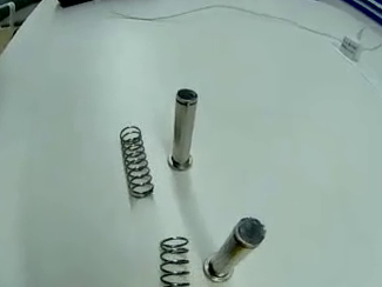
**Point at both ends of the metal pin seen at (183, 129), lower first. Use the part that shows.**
(179, 170) and (187, 89)

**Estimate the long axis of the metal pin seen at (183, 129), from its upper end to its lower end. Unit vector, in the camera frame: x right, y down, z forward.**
[-0.09, 0.66, 0.74]

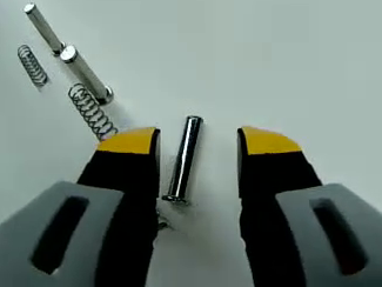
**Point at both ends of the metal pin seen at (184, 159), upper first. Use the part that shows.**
(194, 116) and (174, 203)

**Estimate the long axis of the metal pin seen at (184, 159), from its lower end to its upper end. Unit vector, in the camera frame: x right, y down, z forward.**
[0.20, -0.93, 0.30]

